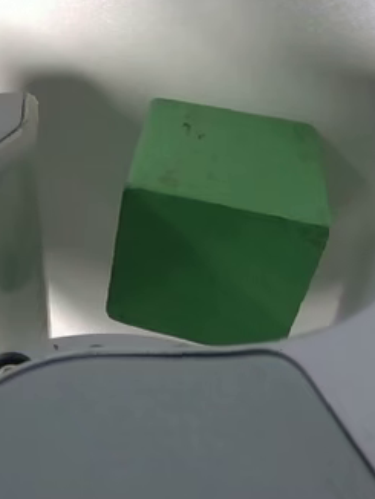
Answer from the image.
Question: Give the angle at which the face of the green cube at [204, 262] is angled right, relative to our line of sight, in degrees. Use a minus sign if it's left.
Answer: -4

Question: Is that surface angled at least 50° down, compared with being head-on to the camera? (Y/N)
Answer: N

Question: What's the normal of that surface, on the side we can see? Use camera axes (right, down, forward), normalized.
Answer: (-0.07, 0.59, -0.80)

